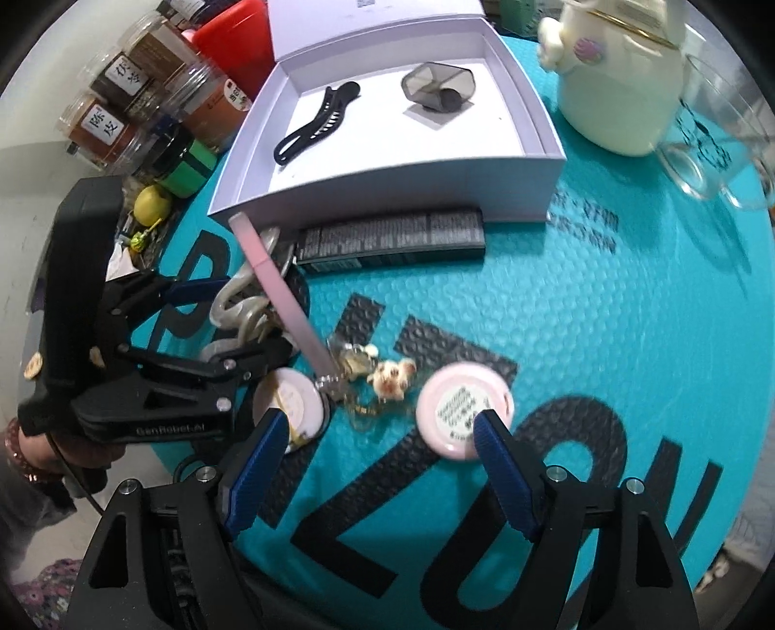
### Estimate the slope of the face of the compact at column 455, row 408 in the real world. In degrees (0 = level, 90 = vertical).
2°

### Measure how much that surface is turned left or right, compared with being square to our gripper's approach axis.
left by 20°

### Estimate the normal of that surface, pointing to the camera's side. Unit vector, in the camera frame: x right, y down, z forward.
[-0.28, -0.26, -0.92]

